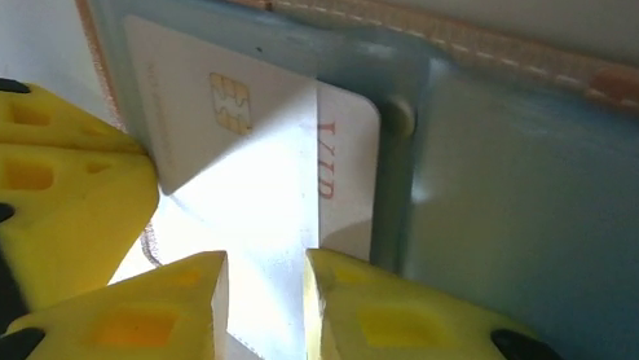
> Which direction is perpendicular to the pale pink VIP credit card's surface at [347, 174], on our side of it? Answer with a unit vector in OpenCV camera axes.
[-0.57, 0.53, -0.63]
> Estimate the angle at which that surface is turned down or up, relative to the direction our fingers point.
Down by 7°
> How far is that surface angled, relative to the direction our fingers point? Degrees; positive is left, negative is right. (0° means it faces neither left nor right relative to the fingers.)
40
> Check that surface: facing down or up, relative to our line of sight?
Down
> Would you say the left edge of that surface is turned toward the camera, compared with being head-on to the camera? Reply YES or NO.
NO
